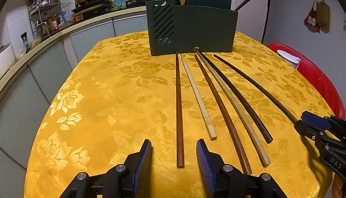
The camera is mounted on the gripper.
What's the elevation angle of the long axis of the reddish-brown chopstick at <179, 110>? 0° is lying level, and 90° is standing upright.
1°

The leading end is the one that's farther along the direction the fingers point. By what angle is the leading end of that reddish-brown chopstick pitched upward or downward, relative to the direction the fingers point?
up by 31°

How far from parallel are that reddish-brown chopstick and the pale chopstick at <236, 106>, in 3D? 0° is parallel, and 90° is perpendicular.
9°

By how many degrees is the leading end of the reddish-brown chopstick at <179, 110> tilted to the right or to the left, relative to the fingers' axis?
right by 1°

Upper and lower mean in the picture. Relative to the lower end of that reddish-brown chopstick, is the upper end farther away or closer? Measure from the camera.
farther away

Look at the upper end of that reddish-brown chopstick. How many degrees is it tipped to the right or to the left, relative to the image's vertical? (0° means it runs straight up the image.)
left by 2°

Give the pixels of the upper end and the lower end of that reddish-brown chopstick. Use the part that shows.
<177, 52> and <180, 167>

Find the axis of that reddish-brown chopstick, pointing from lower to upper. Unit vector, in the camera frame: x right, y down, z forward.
[0.01, -0.66, 0.75]

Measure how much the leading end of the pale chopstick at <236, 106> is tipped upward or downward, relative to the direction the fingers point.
up by 30°

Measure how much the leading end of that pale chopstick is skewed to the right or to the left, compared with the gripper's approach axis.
left by 9°

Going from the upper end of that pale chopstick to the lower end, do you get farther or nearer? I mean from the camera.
nearer

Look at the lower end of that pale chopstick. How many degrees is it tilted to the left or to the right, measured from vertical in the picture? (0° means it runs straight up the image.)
right by 32°

